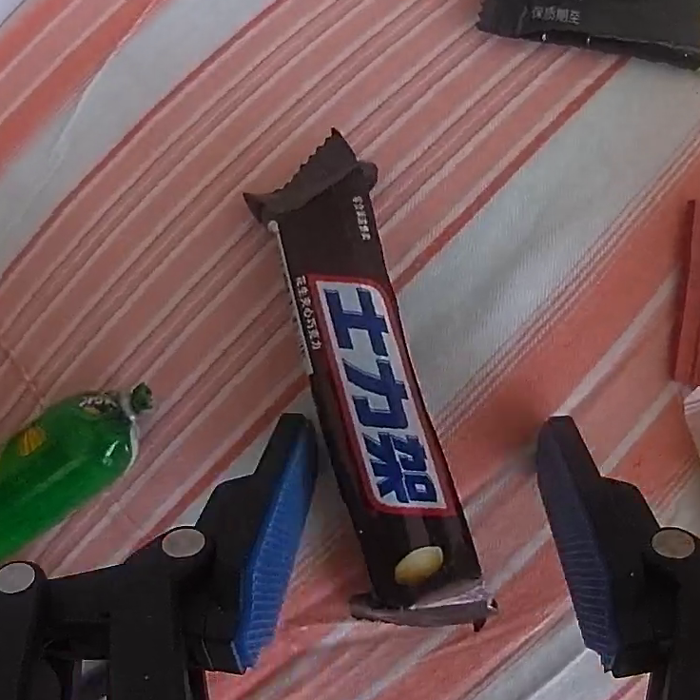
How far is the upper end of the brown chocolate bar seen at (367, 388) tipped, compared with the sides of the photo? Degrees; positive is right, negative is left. -16
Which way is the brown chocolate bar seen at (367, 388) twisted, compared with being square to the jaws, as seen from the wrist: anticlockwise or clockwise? Anticlockwise
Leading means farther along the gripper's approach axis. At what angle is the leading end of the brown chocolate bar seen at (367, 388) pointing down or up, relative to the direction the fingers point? 60° up
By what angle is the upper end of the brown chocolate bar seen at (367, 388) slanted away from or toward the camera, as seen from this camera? 7° away from the camera
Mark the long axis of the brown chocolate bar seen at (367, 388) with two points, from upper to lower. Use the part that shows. (301, 138) and (442, 633)
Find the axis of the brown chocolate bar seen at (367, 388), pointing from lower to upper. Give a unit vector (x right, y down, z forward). [-0.26, -0.95, 0.16]
